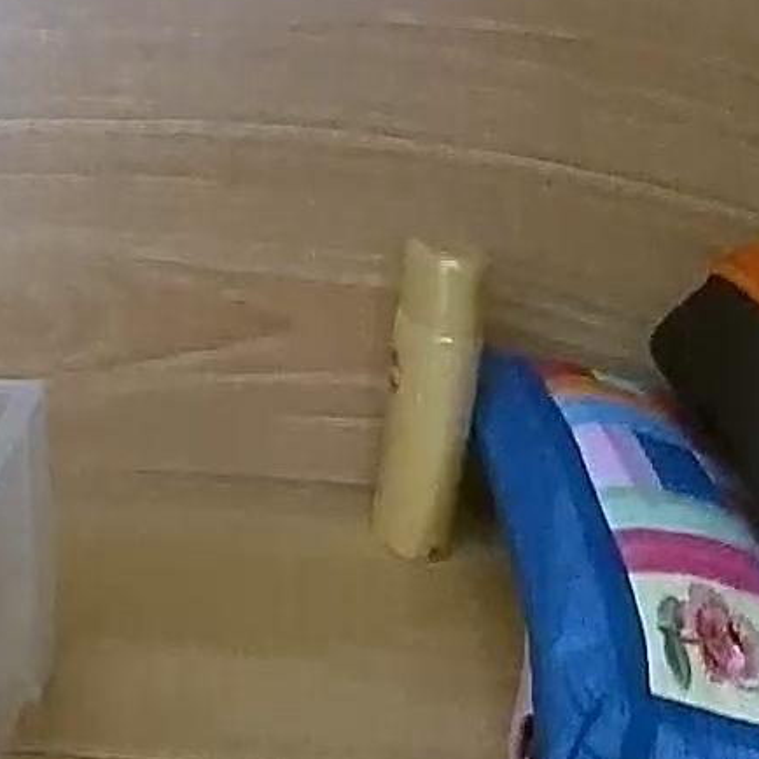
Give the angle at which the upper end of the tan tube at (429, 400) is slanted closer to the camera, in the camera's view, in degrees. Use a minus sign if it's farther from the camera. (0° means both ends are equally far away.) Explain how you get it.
Ends: upper (444, 243); lower (408, 557)
Axis, lower to upper (right, down, forward): [0.11, -0.93, -0.35]
Result: 21
